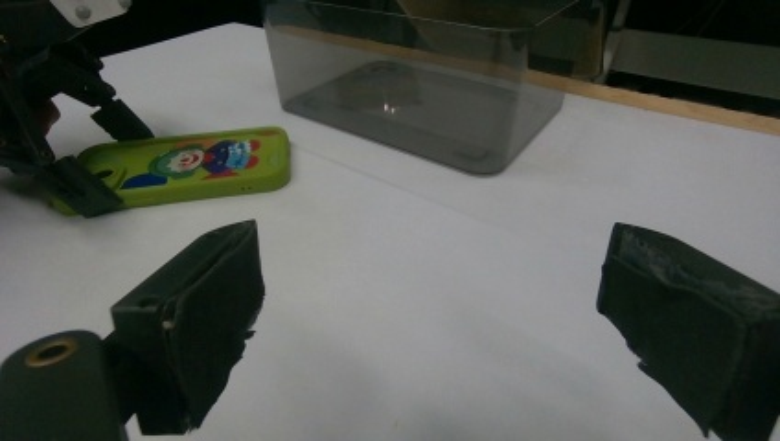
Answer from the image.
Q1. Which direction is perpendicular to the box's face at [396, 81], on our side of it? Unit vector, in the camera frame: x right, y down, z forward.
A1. (-0.57, 0.52, -0.64)

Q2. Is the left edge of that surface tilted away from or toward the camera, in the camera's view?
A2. away

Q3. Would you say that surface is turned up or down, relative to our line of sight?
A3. down

